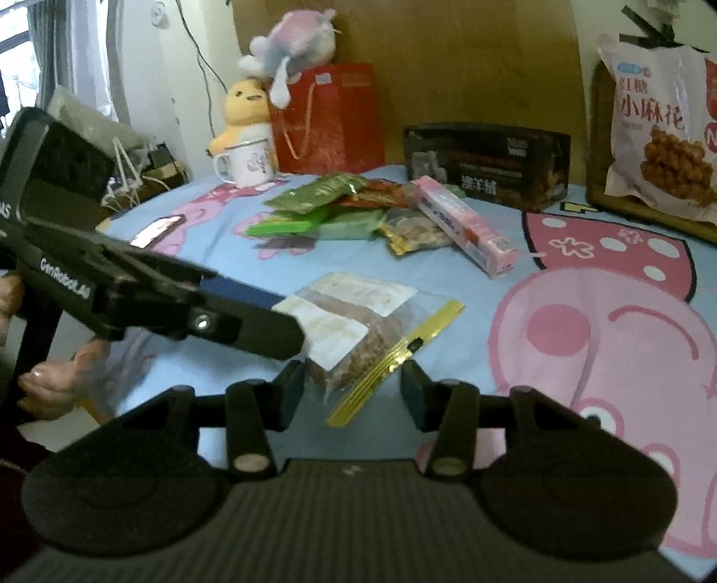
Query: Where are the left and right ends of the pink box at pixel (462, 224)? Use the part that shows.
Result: (414, 180) and (508, 271)
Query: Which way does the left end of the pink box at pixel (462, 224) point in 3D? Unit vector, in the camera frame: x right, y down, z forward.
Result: x=-0.36, y=-0.67, z=0.65
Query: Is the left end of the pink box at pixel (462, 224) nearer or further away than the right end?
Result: further away
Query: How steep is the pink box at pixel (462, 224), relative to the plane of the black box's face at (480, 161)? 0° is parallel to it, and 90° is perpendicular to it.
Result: 15 degrees
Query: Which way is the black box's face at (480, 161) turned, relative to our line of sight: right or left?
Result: left
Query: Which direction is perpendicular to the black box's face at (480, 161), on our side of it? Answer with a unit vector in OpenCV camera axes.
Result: x=-0.80, y=0.34, z=-0.50
